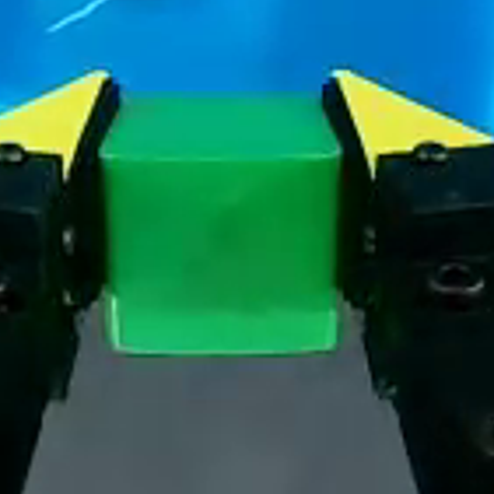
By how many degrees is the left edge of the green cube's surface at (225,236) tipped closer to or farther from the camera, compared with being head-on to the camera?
2° closer.
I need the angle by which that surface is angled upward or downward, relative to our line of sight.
21° down.
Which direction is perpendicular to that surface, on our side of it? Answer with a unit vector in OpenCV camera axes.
(0.07, 0.37, -0.93)
